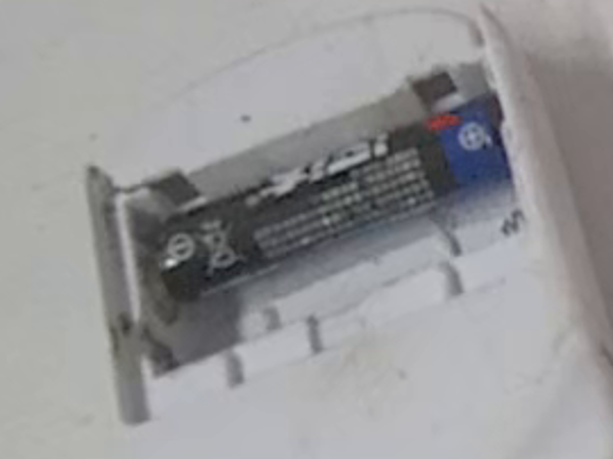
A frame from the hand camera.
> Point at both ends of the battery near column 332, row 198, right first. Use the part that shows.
column 508, row 129 and column 149, row 271
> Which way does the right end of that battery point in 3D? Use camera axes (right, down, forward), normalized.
[0.90, -0.35, -0.24]
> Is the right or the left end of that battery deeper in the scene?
The left end
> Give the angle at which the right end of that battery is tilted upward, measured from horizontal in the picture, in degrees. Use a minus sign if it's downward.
22
